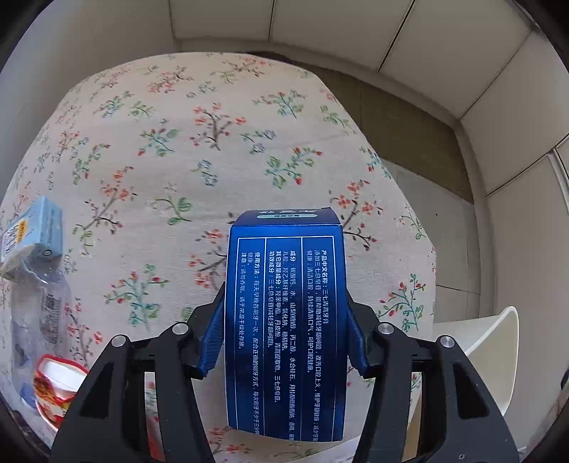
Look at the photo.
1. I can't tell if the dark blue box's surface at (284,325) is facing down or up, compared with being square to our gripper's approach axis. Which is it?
Up
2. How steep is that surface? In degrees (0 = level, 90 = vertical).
15°
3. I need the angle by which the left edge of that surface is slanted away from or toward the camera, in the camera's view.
Away from the camera by 4°
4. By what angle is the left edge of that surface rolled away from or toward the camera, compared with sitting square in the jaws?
Away from the camera by 5°
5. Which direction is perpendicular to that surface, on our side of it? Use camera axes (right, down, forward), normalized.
x=-0.07, y=-0.36, z=-0.93
